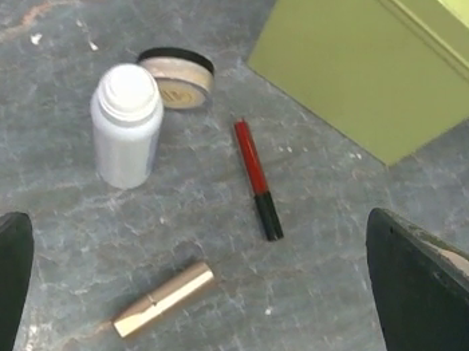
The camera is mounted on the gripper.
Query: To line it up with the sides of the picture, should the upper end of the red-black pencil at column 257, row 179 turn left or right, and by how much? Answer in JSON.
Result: {"turn": "right", "degrees": 17}
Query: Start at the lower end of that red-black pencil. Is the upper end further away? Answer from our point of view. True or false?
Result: true
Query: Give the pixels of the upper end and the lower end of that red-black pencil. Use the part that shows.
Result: column 238, row 119 and column 276, row 240
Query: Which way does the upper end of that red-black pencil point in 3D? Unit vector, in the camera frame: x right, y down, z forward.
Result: x=-0.28, y=-0.94, z=0.20
